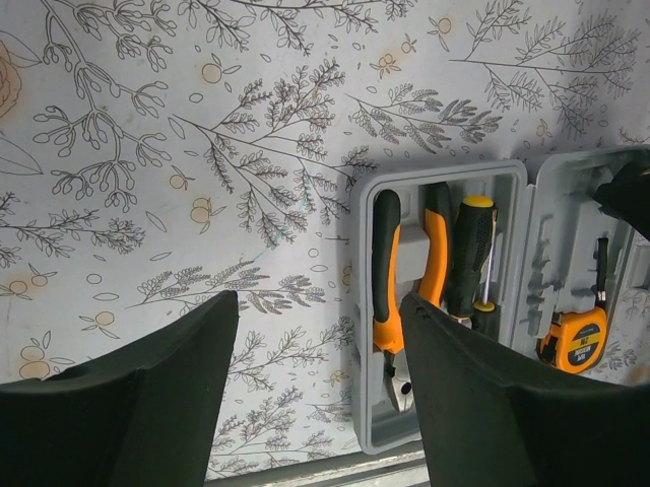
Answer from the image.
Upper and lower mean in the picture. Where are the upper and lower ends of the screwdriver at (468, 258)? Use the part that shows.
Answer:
(479, 195) and (457, 320)
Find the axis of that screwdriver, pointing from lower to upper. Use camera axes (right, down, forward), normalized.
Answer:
(0.00, -0.91, -0.41)
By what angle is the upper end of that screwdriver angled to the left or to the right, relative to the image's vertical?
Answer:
10 deg to the right
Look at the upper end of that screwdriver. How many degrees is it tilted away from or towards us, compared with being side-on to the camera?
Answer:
25 deg towards us
